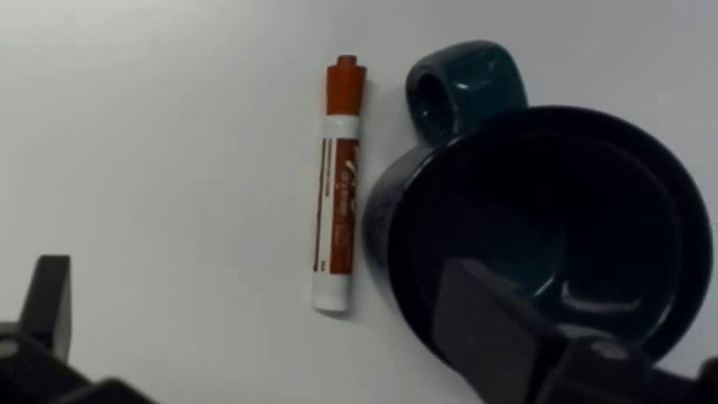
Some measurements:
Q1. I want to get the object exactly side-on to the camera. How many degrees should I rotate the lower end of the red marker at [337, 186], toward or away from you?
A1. Turn it toward me by 2 deg.

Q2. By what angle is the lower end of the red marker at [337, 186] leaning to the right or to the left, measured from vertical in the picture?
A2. Left by 3 deg.

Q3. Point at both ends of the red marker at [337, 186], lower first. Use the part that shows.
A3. [331, 314] and [343, 55]

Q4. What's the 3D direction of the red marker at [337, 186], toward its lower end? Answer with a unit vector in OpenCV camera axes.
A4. [-0.05, 1.00, 0.05]

